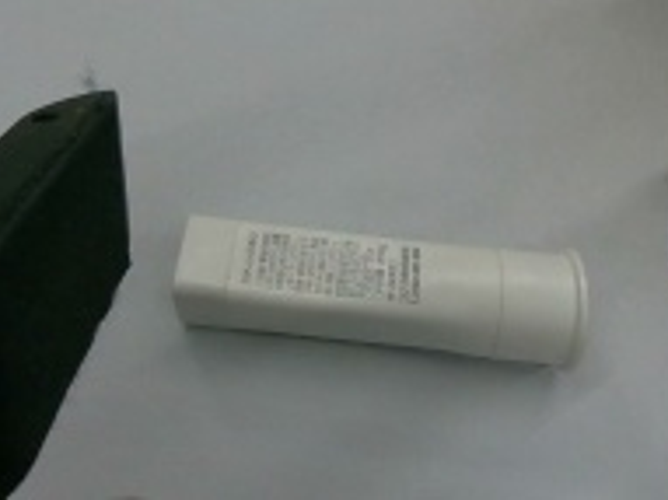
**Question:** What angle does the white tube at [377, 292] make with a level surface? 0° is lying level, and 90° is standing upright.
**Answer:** 4 deg.

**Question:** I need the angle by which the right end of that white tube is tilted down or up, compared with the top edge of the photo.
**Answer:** 7 deg down.

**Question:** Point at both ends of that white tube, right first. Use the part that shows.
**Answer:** [585, 316] and [176, 269]

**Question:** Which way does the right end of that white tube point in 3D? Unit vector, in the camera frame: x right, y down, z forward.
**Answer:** (0.99, 0.11, -0.03)

